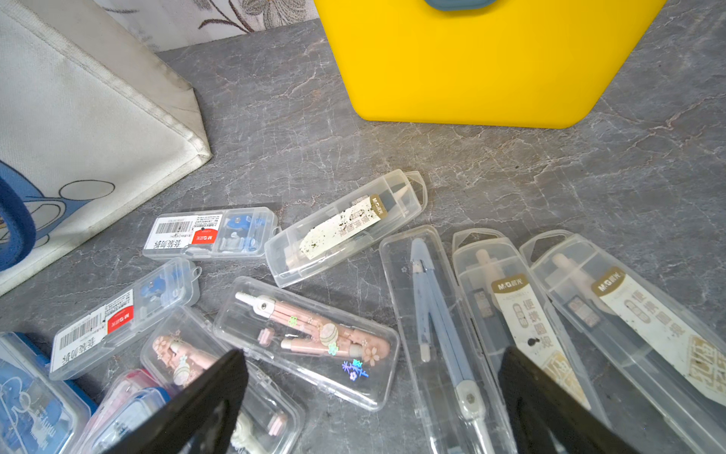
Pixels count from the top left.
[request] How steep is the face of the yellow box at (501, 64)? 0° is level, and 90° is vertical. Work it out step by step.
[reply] Normal (right, down, forward): (-0.20, 0.94, -0.29)
Up: (-0.24, -0.41, -0.88)
Result: 86 degrees.
